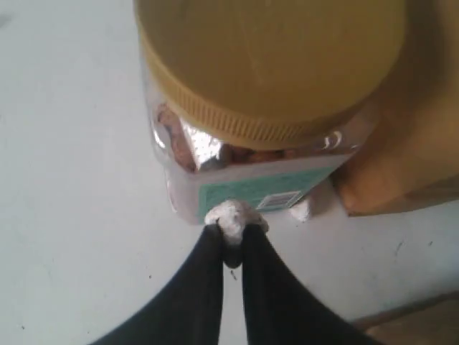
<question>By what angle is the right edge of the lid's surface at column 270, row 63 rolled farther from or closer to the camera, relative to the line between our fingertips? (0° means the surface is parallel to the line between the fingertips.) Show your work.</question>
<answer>Normal (right, down, forward): (0.11, -0.30, -0.95)
Line between the fingertips: (1.00, 0.00, 0.00)
Result: Farther by 6°</answer>
